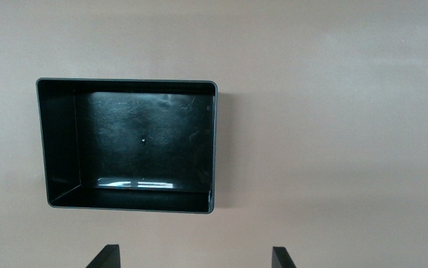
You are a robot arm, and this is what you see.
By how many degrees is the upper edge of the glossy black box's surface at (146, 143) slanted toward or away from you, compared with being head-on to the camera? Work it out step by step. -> Normal (right, down, forward): x=-0.03, y=0.08, z=-1.00
Result: 7° toward.
